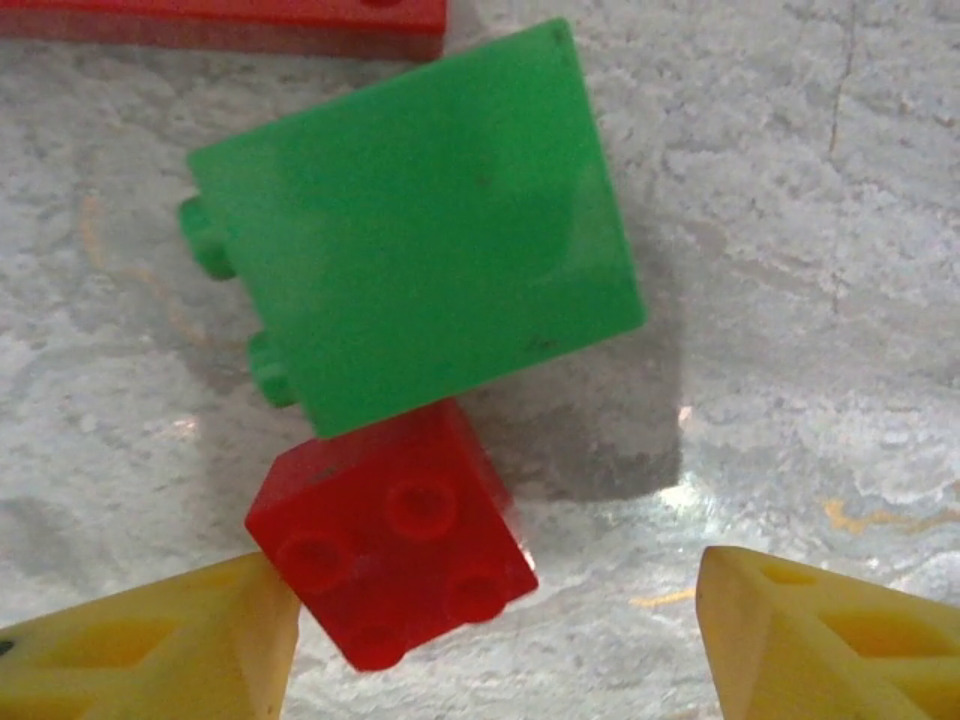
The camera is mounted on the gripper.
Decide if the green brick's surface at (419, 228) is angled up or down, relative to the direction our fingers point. Up
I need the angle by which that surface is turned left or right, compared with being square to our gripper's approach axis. 6° right
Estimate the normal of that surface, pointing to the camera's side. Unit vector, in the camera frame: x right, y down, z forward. (0.08, 0.28, -0.96)
